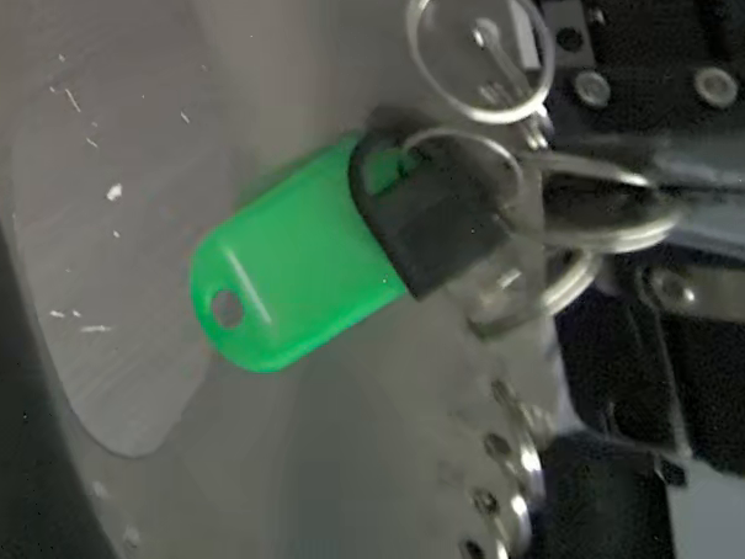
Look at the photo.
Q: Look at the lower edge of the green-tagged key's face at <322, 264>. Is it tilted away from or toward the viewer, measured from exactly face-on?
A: away from the viewer
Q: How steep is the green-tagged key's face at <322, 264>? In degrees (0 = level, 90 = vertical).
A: 61°
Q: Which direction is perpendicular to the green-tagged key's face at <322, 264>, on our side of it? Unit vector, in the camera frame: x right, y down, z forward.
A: x=-0.08, y=0.31, z=-0.95
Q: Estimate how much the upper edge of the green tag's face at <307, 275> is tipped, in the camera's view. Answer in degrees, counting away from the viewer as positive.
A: -18
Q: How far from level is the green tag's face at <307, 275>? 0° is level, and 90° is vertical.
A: 61°
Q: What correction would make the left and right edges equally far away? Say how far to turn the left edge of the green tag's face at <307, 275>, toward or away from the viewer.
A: turn it toward the viewer by 9°
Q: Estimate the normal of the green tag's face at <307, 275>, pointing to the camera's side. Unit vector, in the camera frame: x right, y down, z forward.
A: x=-0.09, y=0.31, z=-0.95
